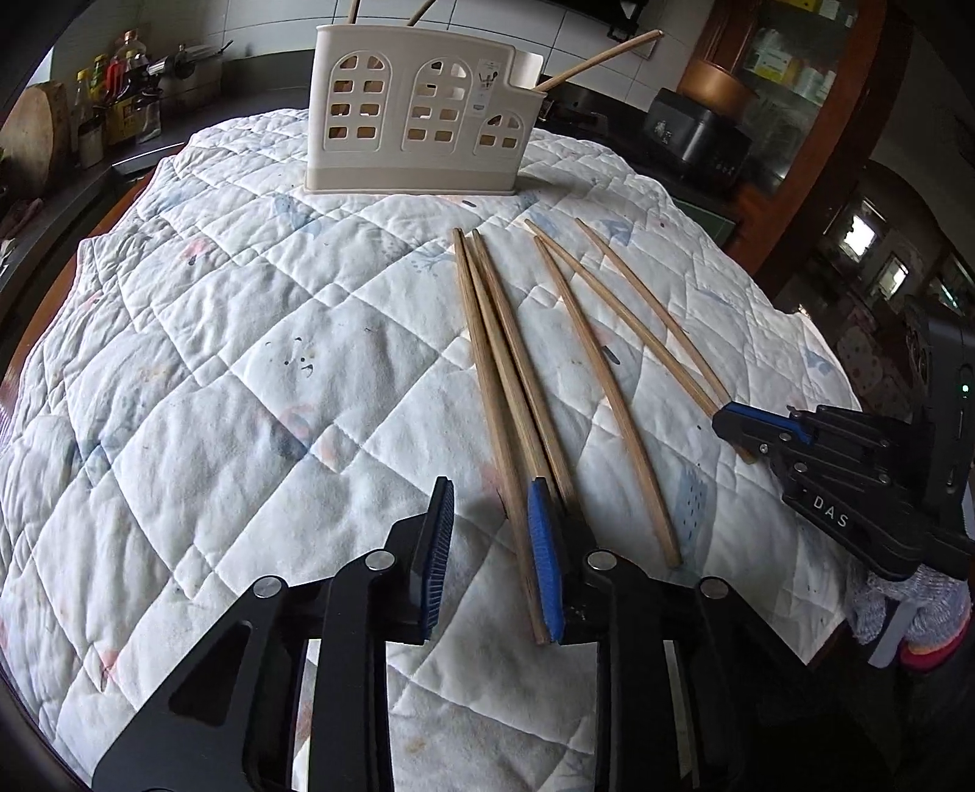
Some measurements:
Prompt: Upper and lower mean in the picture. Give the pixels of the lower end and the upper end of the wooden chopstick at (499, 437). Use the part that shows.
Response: (543, 643) and (455, 228)

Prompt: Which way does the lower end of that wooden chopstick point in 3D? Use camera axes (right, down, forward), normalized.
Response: (0.17, 0.82, -0.54)

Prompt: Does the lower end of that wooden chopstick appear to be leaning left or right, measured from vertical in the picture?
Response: Right.

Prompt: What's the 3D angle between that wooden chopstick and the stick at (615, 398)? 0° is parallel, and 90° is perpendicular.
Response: 2°.

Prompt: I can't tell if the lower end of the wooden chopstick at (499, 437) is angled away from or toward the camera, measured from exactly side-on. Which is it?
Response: Toward.

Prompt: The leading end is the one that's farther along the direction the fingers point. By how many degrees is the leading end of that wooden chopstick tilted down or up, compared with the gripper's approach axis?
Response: Up by 41°.

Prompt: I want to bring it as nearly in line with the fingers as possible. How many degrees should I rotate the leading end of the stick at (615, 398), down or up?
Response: Turn it down by 39°.

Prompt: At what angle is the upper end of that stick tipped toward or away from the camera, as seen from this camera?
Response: Away by 36°.

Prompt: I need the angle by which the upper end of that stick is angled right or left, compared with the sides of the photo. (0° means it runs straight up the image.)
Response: Left by 23°.

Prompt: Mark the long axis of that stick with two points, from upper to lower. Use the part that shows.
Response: (536, 236) and (676, 566)

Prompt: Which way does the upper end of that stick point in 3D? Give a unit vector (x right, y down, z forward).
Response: (-0.17, -0.80, 0.57)

